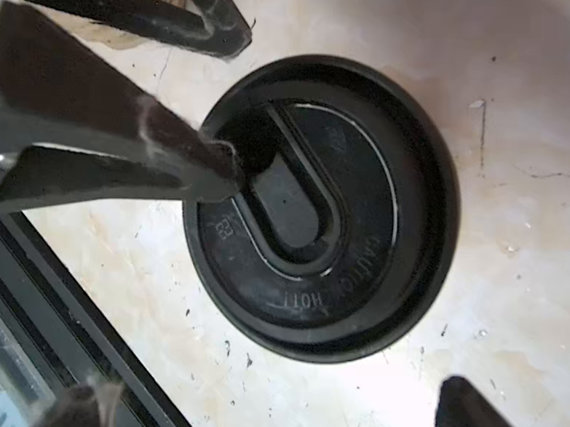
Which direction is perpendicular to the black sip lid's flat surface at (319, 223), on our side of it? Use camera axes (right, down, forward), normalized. (-0.31, 0.14, -0.94)
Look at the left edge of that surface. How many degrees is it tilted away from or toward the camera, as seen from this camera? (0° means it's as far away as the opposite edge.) 14 deg away from the camera
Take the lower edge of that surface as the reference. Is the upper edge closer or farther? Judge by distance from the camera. closer
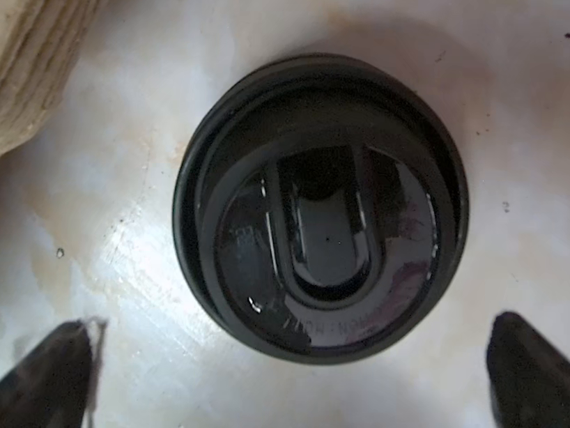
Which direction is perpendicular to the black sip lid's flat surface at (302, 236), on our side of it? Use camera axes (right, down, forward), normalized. (0.02, 0.47, -0.88)
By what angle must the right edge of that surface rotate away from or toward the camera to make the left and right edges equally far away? turn it 3 deg toward the camera
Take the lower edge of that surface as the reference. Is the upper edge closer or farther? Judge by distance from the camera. closer
